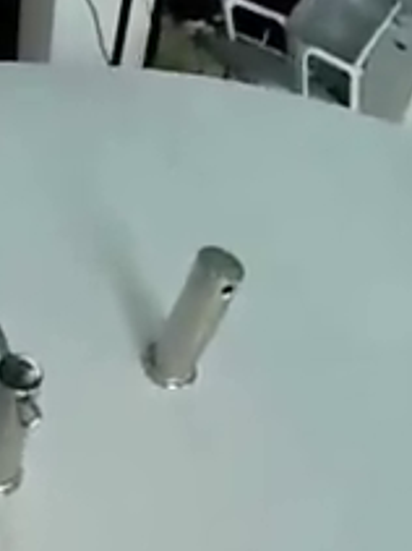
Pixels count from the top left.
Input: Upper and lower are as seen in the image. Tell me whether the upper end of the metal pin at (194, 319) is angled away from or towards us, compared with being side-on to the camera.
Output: towards us
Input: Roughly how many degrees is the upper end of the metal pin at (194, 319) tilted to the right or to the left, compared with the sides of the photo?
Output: to the right by 28 deg
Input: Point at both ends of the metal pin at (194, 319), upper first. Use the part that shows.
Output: (227, 252) and (158, 384)
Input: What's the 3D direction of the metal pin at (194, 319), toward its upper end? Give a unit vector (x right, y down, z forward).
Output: [0.38, -0.73, -0.57]
